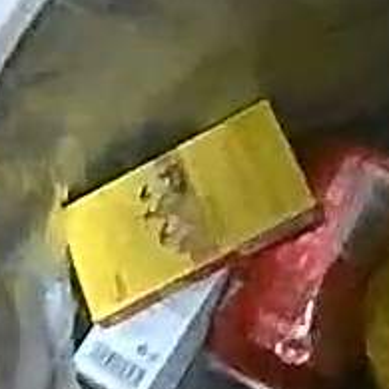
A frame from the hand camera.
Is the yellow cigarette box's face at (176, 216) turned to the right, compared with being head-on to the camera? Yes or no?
no
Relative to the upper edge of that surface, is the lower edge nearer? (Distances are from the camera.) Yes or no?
yes
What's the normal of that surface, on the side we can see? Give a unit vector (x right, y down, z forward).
x=-0.29, y=-0.27, z=-0.92
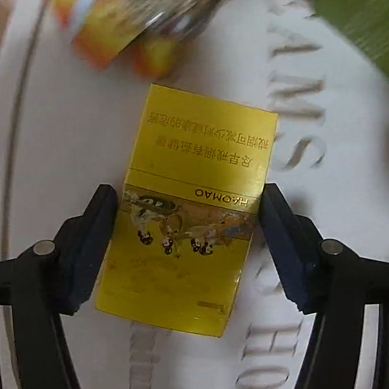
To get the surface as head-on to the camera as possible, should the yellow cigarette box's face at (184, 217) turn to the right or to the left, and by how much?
turn it to the right by 2 degrees
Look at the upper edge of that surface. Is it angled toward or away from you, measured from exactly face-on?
toward me
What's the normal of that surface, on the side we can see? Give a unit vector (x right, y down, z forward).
x=0.01, y=0.09, z=-1.00
